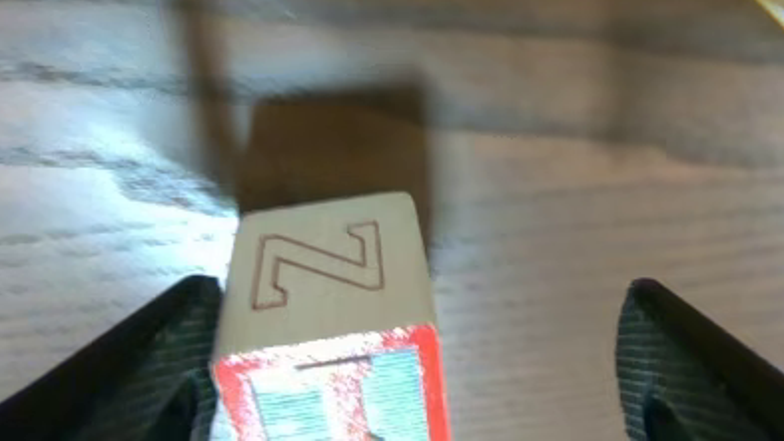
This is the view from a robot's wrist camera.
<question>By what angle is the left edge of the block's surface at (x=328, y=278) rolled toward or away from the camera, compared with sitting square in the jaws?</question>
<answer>3° away</answer>
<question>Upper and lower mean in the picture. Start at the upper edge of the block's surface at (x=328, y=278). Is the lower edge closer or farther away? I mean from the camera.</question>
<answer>Closer</answer>
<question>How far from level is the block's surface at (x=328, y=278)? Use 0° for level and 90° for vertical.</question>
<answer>84°</answer>
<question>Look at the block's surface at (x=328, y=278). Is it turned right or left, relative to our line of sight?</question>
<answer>Left</answer>
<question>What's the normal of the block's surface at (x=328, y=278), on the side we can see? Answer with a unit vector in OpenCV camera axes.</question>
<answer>[-0.07, -0.72, -0.69]</answer>
